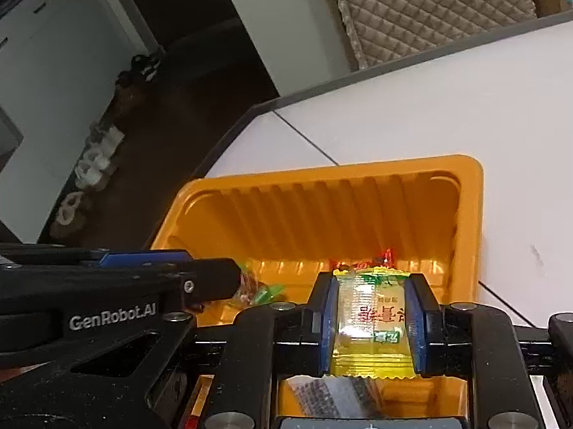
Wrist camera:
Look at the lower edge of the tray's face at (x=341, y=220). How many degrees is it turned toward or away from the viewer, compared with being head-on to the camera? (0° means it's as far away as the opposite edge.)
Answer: 38° away
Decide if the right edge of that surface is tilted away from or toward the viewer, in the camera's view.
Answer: toward
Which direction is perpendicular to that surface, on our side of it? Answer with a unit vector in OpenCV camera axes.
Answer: (-0.39, 0.58, -0.72)
